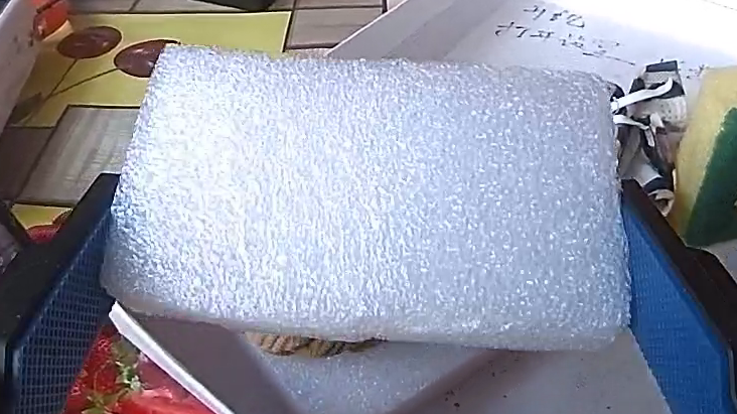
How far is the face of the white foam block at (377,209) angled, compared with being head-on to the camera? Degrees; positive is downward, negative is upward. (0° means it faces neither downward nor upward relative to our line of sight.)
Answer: -19
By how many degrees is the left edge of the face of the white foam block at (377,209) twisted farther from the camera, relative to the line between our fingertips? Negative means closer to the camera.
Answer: 0
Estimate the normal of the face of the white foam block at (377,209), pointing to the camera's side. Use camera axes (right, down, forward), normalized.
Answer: x=0.01, y=-0.33, z=-0.94
